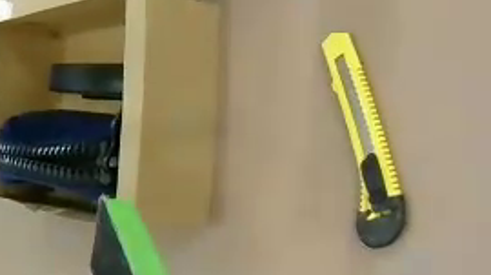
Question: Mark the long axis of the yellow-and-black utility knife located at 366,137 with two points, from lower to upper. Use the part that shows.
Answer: 392,243 and 333,33

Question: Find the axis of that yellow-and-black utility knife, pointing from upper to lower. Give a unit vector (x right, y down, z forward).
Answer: (0.24, 0.93, -0.28)

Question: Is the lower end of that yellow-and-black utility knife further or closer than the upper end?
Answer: Closer.

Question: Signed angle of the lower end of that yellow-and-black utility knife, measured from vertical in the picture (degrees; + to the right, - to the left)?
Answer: 16

